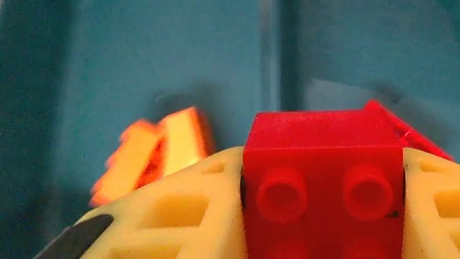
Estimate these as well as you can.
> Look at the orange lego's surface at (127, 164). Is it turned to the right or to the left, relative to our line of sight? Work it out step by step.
Normal (right, down, forward): [-0.24, -0.10, -0.97]
Result: Left
